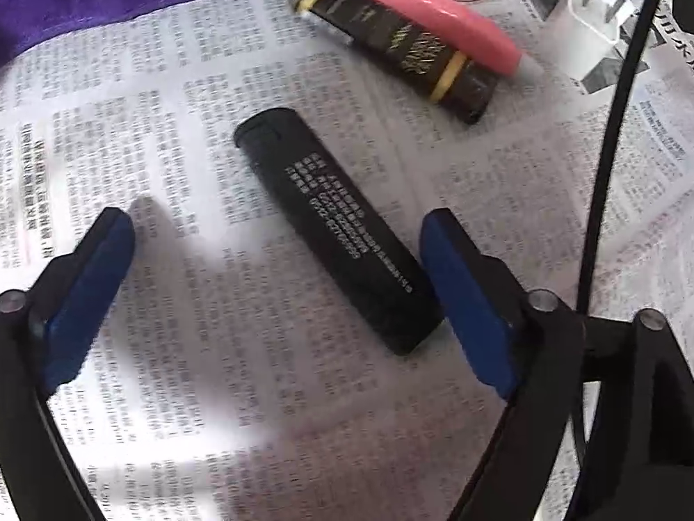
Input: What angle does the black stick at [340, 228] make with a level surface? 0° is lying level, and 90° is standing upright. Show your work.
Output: Ends: upper [254, 114]; lower [427, 340]
Axis, lower to upper (right, down, forward): [-0.60, -0.80, 0.00]
Up: [0.18, -0.16, -0.97]
Result: 1 degree
